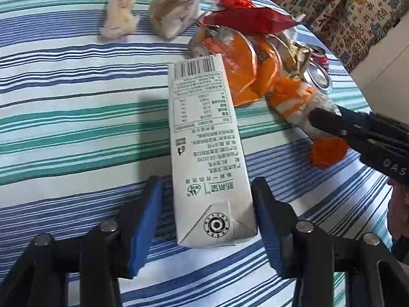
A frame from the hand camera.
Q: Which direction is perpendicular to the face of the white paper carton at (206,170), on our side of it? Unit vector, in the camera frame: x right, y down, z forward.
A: [-0.14, -0.30, -0.94]
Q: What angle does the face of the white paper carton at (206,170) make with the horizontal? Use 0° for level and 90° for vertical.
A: 32 degrees
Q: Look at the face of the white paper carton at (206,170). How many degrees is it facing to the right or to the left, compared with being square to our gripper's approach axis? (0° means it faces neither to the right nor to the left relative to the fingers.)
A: 12 degrees left
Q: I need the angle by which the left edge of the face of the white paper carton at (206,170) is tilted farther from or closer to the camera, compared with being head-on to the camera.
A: 8 degrees farther
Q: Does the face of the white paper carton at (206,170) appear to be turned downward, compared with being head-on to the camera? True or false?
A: false
